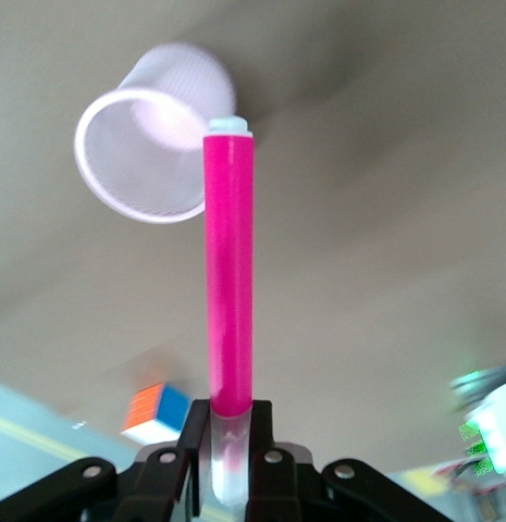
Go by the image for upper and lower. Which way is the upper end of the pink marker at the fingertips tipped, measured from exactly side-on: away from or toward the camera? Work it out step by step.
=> Ends: upper (227, 116); lower (231, 416)
Axis, lower to upper (right, down, forward): [0.01, -0.93, -0.37]
Result: toward
